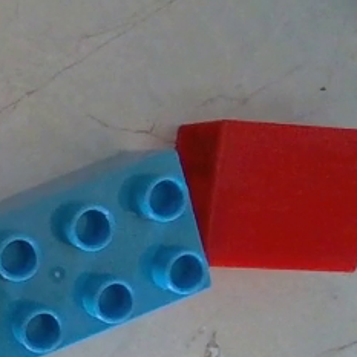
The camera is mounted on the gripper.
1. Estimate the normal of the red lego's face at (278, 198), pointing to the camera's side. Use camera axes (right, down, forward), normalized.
x=0.55, y=0.02, z=-0.83
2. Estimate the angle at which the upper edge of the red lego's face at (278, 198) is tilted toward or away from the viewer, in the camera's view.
4° toward the viewer.
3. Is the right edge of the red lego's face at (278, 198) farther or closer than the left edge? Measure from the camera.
Farther.
